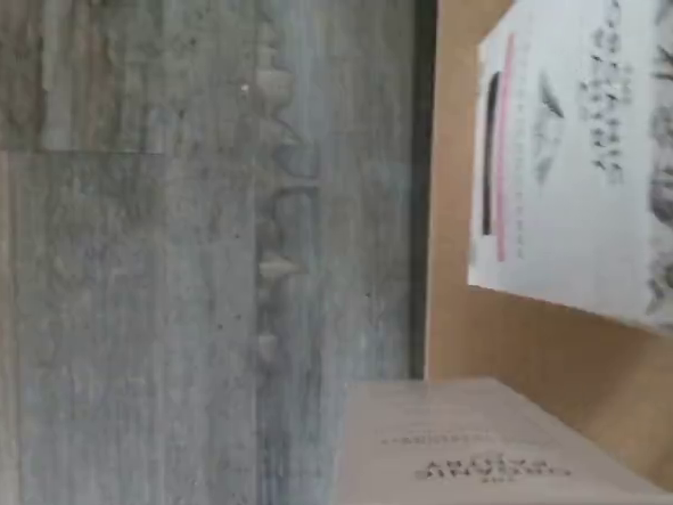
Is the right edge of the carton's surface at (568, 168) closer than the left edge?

yes

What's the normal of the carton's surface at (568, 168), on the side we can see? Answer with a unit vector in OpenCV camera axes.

[-1.00, 0.01, -0.05]

